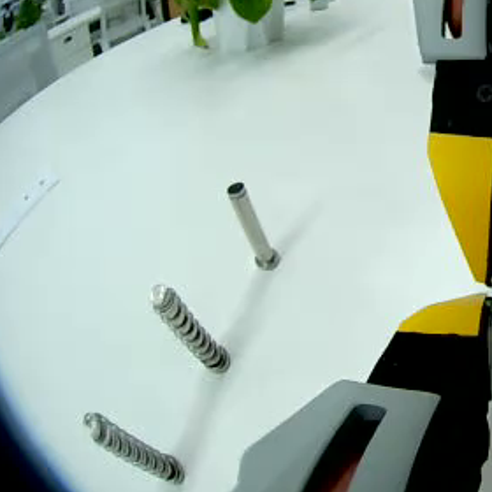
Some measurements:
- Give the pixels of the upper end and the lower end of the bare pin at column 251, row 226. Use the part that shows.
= column 233, row 183 and column 272, row 269
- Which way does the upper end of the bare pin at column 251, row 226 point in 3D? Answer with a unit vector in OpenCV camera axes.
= (-0.34, -0.66, -0.67)
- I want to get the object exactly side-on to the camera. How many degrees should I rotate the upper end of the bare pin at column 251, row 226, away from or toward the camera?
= turn it 41 deg away from the camera
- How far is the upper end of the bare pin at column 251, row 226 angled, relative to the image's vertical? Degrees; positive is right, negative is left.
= -24
